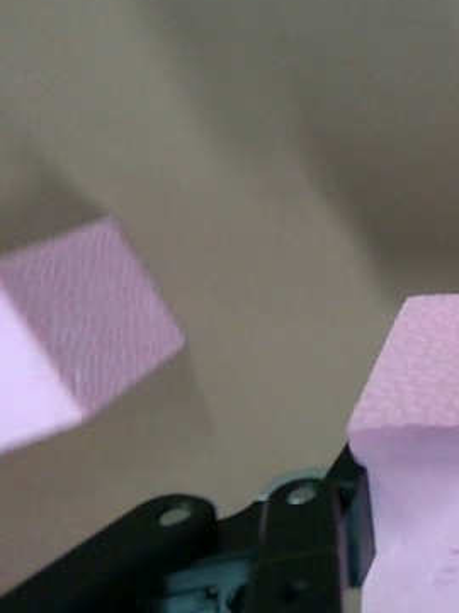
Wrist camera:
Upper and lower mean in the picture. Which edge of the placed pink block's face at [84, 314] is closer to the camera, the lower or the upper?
Lower.

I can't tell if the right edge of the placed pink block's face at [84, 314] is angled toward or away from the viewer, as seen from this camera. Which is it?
Away.

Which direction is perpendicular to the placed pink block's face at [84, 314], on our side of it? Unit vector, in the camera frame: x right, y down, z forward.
x=0.74, y=-0.32, z=-0.59

